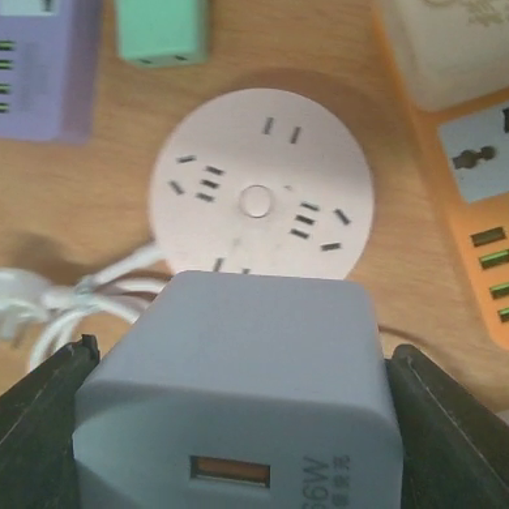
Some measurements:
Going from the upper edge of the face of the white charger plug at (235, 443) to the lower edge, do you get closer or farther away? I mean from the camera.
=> farther away
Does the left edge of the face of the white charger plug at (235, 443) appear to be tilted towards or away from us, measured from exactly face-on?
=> away from us
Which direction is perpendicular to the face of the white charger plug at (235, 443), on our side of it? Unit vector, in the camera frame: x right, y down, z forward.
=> x=-0.12, y=0.25, z=-0.96
